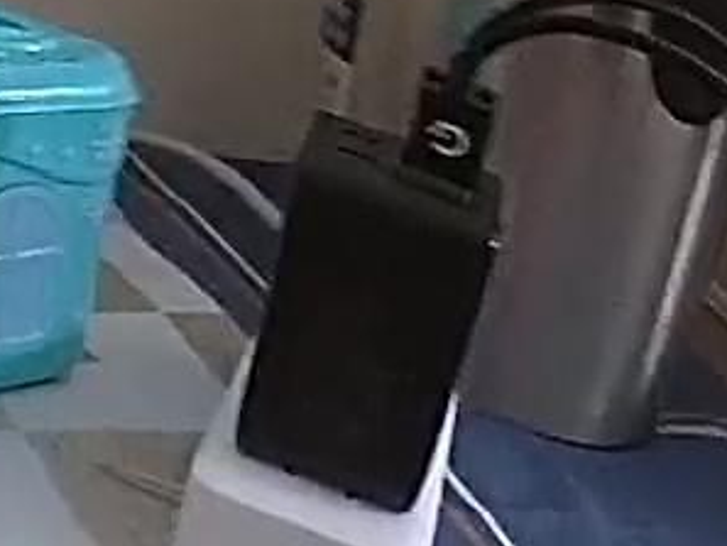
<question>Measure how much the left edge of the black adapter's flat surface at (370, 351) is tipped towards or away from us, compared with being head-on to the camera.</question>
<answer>6° away from us</answer>
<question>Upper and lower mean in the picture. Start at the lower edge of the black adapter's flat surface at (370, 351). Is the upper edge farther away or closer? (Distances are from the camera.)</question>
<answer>closer</answer>
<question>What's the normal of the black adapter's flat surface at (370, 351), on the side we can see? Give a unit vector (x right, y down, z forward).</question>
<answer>x=-0.10, y=0.36, z=-0.93</answer>
